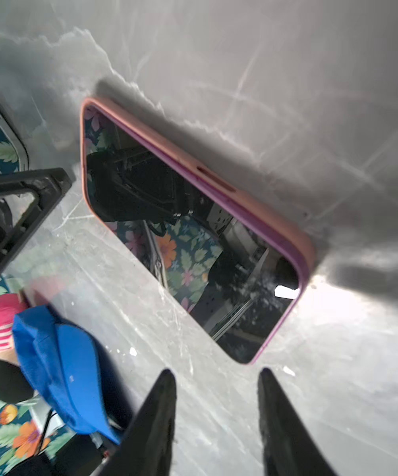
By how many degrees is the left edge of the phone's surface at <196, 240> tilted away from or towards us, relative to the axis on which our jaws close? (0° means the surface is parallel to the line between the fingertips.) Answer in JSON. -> {"direction": "away", "degrees": 38}
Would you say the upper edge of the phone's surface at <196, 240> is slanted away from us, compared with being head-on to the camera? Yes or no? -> No
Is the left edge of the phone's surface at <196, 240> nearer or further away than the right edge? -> Further away
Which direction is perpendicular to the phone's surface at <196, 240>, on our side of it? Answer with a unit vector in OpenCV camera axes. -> x=-0.65, y=0.28, z=-0.70
